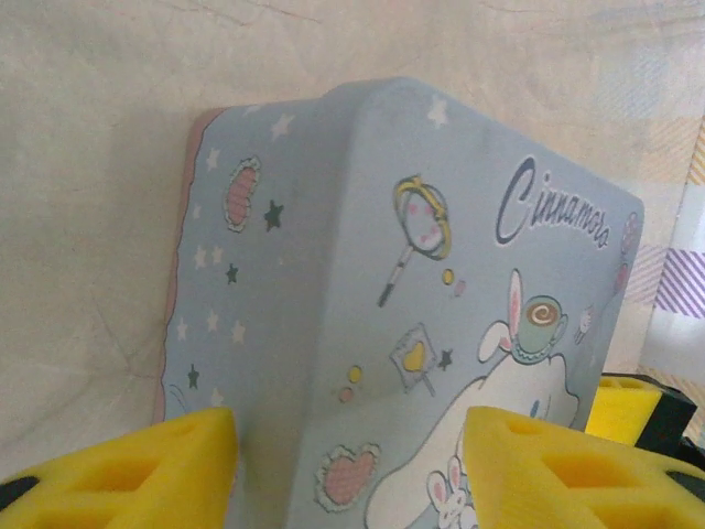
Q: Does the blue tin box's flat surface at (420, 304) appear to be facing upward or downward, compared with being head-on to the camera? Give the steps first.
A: Normal (right, down, forward): [0.66, 0.22, -0.72]
Result: down
